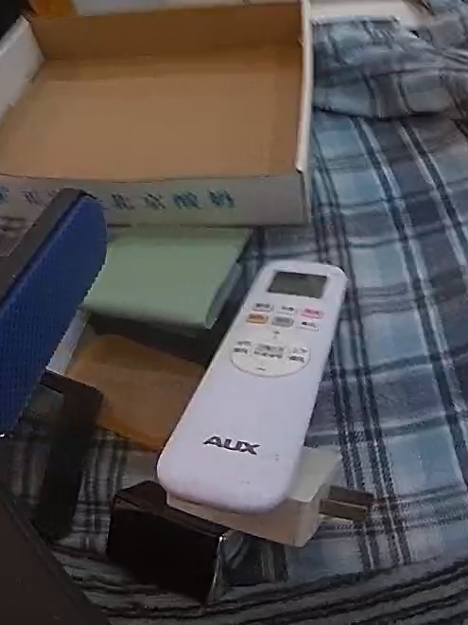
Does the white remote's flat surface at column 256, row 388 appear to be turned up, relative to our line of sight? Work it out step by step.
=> Normal (right, down, forward): x=-0.06, y=-0.81, z=-0.58
Result: Yep
